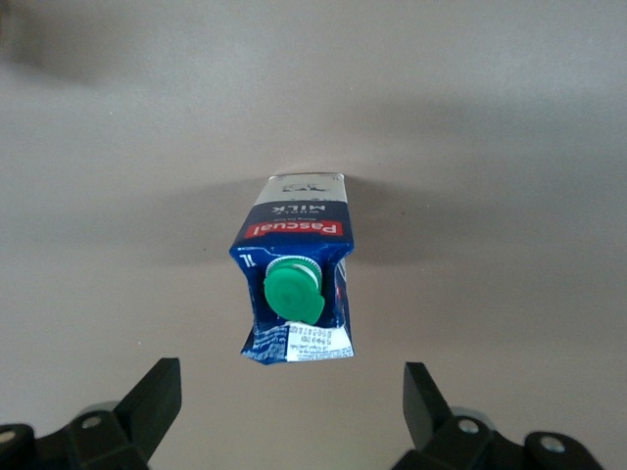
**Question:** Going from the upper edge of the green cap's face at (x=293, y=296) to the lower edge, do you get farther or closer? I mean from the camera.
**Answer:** farther

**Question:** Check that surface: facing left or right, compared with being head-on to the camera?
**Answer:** left

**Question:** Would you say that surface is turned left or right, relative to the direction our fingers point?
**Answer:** left

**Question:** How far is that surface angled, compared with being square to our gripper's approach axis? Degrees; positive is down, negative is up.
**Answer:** 10

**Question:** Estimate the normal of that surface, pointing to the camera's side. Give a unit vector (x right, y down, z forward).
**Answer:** (-0.28, 0.25, -0.93)

